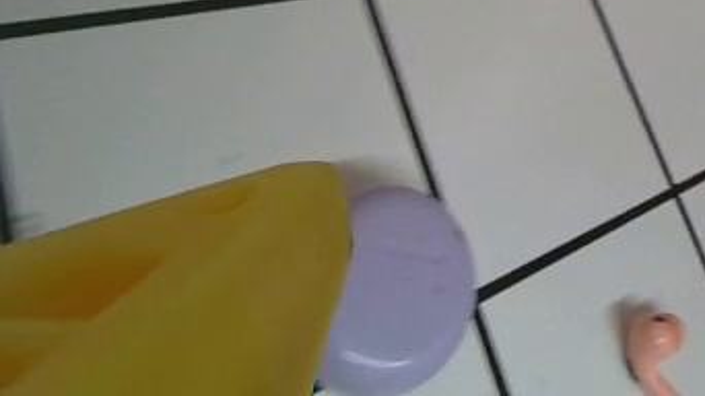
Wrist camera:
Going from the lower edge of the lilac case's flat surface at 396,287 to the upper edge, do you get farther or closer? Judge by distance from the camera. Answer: farther
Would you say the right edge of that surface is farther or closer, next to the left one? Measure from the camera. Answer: farther
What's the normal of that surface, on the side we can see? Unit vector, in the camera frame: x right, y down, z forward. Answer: (0.43, -0.22, -0.88)
